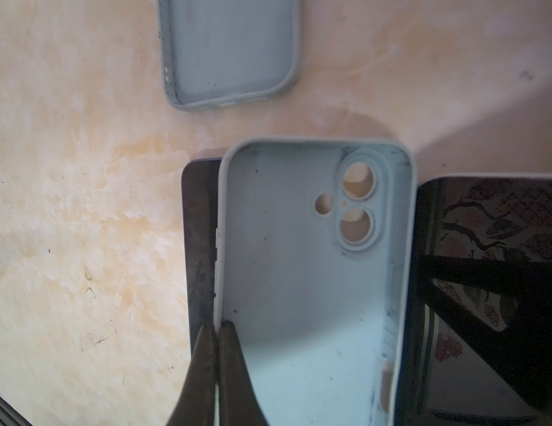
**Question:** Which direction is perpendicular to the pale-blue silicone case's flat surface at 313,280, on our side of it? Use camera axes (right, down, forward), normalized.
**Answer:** x=0.30, y=0.16, z=-0.94

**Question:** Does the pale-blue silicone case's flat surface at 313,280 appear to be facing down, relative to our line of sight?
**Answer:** Yep

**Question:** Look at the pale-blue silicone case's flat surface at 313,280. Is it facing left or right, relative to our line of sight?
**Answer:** Right

